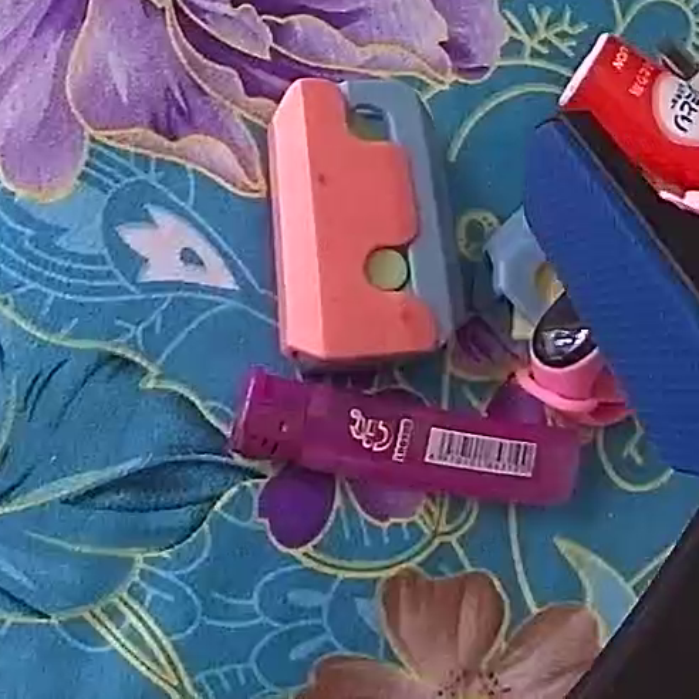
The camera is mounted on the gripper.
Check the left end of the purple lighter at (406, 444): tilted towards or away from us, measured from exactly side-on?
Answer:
Towards us.
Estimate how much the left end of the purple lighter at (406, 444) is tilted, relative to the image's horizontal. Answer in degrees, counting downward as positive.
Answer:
-11
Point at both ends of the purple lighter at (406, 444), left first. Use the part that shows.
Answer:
(237, 403) and (578, 471)
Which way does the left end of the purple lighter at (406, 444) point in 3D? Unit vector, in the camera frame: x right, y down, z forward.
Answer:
x=-0.94, y=-0.27, z=-0.21
